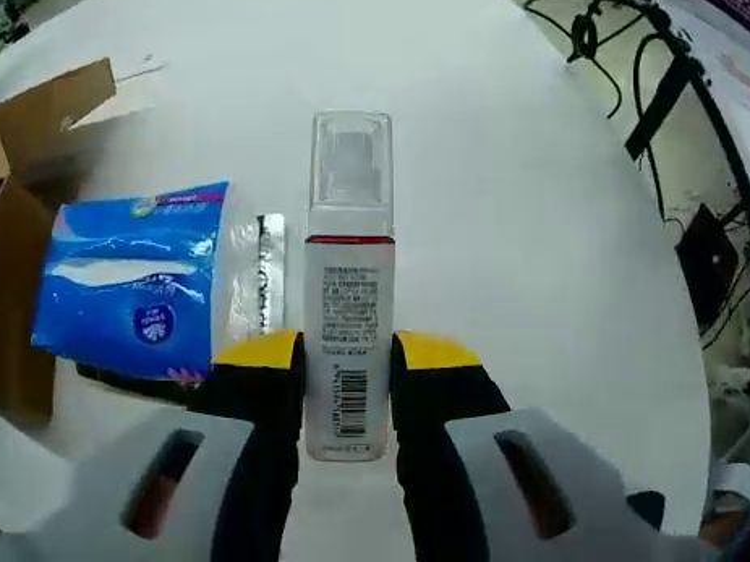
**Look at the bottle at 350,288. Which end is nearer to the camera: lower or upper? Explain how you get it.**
Ends: upper 352,112; lower 344,460
Axis, lower to upper (right, down, forward): [0.02, -0.99, -0.11]
Result: Upper.

